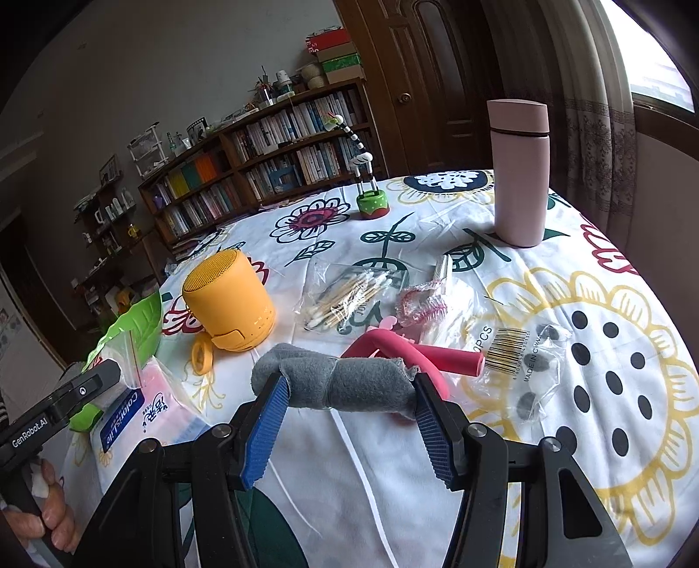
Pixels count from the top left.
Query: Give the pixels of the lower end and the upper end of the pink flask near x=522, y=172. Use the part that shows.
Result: x=517, y=246 and x=518, y=99
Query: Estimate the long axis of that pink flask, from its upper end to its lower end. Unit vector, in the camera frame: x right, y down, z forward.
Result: x=0.25, y=0.75, z=0.61
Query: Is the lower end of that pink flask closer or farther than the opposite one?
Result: farther
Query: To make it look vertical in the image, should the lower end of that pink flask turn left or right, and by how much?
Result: turn it right by 1°
